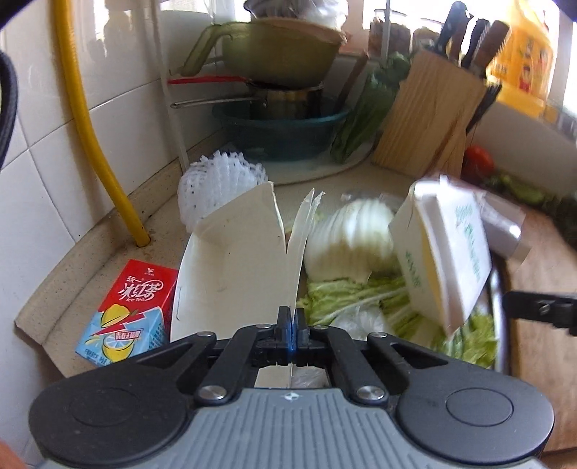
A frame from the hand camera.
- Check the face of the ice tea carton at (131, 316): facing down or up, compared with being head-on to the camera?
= up
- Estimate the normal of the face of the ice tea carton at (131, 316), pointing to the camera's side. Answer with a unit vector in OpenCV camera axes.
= x=0.01, y=-0.74, z=-0.68
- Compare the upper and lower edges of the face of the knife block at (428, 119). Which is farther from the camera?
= lower
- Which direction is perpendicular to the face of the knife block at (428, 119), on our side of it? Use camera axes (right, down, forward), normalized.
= x=-0.52, y=0.59, z=-0.62
